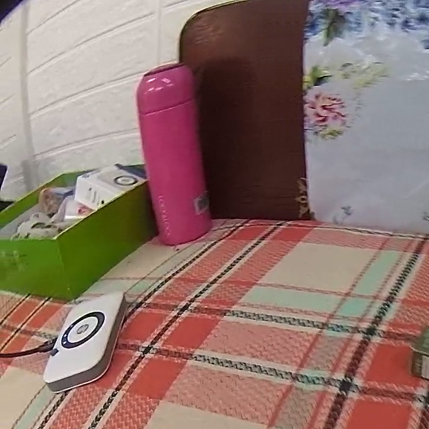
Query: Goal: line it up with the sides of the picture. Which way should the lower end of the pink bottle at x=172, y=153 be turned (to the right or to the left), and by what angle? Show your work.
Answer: Ends: lower x=186, y=242; upper x=166, y=65
Result: turn it left by 6 degrees
